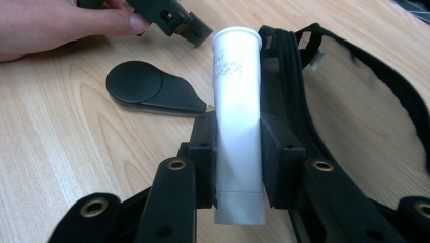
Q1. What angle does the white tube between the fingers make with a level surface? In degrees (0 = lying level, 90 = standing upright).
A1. 15 degrees.

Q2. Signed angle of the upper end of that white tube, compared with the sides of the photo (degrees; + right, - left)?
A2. 1

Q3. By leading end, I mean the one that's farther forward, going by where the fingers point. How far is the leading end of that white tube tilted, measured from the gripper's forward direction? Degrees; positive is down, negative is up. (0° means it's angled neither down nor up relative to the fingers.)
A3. -58

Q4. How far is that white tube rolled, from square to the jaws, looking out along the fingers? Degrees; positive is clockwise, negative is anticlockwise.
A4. 2

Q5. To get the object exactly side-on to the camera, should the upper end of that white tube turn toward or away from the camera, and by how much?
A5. Turn it 16 degrees toward the camera.

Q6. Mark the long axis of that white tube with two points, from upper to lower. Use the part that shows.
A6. (239,27) and (237,224)

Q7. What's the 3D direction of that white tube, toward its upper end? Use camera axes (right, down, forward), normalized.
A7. [0.04, -0.97, 0.25]

